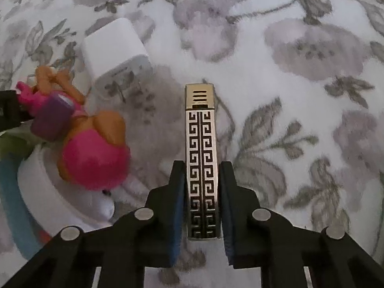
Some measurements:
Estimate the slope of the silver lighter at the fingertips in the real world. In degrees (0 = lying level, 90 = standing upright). 2 deg.
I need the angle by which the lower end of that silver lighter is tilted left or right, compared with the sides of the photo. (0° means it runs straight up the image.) 2 deg right.
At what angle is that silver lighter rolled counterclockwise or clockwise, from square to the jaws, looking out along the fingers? 3 deg counterclockwise.
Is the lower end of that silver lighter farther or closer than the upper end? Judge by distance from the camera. Closer.
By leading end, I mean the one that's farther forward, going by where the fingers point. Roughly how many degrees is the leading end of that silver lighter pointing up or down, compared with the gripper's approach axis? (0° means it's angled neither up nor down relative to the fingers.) 47 deg up.
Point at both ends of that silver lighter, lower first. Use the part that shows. (204, 239) and (199, 83)
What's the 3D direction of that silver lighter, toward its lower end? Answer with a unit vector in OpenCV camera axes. x=0.02, y=0.95, z=-0.31
